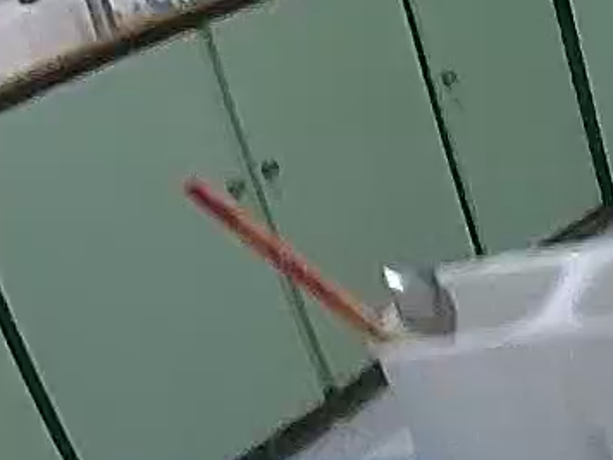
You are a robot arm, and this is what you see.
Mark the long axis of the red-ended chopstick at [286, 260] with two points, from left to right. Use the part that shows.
[187, 180] and [387, 339]
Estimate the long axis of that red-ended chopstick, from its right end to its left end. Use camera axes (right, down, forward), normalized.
x=-0.74, y=-0.60, z=-0.30
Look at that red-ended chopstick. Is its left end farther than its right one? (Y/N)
N
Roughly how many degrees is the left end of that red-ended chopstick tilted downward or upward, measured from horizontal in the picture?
38 deg up
